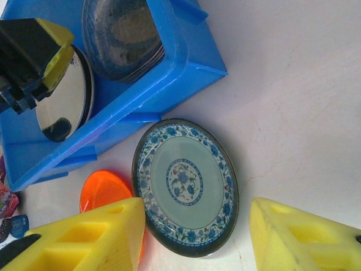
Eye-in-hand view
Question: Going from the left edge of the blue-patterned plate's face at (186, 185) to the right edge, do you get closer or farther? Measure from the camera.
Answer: Closer

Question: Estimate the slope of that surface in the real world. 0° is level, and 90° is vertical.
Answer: 0 degrees

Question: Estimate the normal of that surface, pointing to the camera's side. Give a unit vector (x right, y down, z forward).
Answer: [-0.63, 0.07, -0.77]

